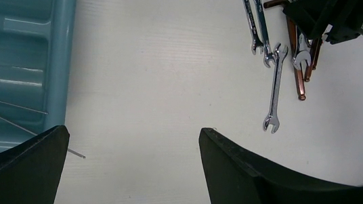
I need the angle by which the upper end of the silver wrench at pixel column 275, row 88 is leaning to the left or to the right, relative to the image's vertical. 7° to the right
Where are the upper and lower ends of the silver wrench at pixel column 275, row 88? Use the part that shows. column 281, row 43 and column 270, row 132
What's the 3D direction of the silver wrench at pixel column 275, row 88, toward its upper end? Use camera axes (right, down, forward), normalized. x=0.07, y=-0.99, z=-0.15
